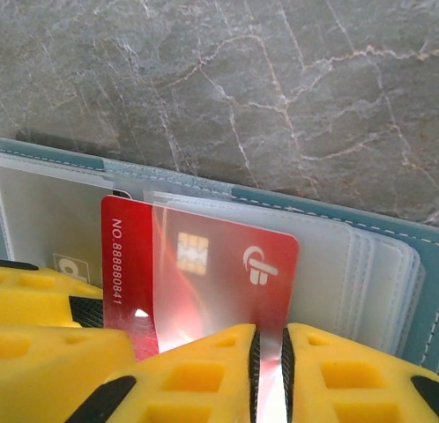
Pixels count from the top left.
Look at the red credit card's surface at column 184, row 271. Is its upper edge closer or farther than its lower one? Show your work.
Normal (right, down, forward): (-0.37, 0.26, -0.89)
Result: closer
